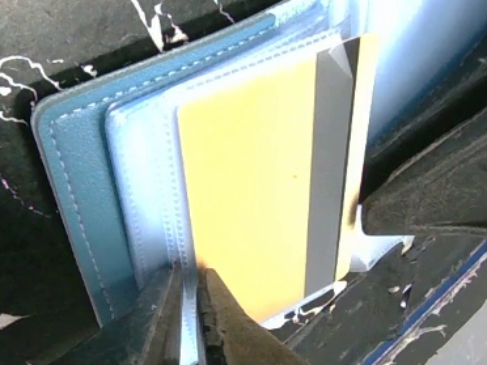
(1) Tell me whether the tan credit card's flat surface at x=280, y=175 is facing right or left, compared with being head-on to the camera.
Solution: Right
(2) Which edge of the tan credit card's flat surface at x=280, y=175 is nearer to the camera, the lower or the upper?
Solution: Upper
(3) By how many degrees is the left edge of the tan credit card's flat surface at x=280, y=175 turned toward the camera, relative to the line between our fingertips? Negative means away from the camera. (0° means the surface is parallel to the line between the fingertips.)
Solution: 28
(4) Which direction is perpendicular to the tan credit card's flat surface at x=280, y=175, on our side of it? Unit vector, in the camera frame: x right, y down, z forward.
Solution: (0.54, 0.48, -0.69)
